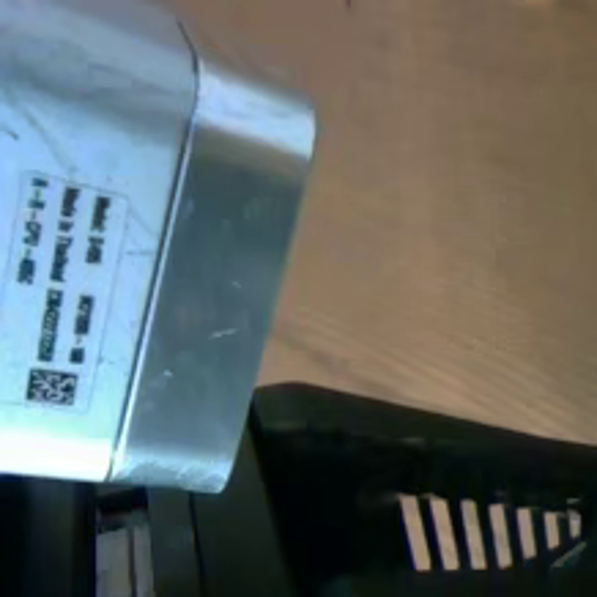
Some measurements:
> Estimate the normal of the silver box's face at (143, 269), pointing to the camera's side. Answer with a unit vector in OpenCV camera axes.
x=0.06, y=0.25, z=-0.97
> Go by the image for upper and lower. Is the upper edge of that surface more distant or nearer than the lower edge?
Nearer.
